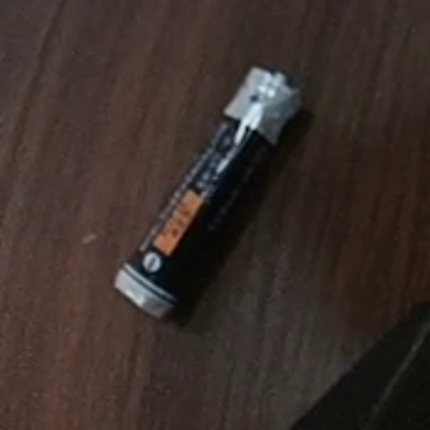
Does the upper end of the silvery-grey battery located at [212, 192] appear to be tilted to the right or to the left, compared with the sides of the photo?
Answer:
right
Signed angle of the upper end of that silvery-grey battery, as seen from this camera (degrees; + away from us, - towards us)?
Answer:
2
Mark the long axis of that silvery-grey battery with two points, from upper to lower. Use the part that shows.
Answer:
[284, 77] and [143, 310]
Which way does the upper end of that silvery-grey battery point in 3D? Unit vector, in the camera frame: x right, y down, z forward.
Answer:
x=0.53, y=-0.85, z=0.02
